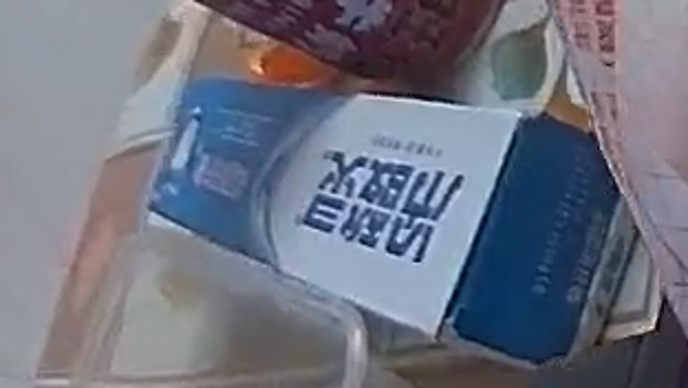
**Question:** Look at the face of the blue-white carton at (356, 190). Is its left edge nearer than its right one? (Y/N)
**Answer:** N

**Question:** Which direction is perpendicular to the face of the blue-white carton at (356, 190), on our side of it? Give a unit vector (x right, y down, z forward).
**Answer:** x=-0.83, y=-0.38, z=-0.41

